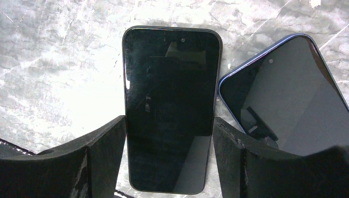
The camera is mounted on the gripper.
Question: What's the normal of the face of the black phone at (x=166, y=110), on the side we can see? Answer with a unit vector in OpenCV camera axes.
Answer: (-0.04, 0.33, -0.94)

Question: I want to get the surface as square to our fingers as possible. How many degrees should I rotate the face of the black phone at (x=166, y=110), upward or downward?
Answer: Turn it 31° downward.

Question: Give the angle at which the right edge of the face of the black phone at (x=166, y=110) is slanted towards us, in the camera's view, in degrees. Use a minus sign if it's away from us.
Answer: 5

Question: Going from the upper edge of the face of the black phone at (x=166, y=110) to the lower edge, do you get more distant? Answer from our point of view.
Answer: Yep.

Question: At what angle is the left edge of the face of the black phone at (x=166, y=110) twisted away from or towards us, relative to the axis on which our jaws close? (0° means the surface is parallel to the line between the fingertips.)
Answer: 1° away from us.

